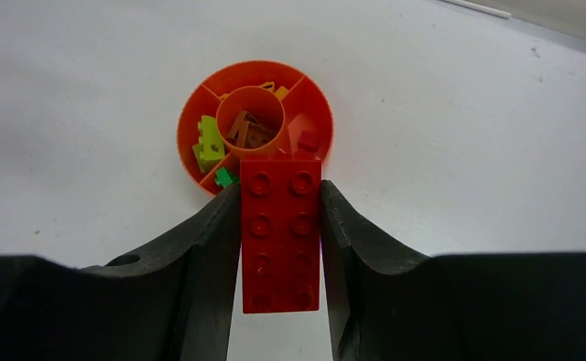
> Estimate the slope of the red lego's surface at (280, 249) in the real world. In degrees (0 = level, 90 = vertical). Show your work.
Normal (right, down, forward): [0.03, 0.24, -0.97]
Up: [-0.05, -0.25, -0.97]
Result: 28°
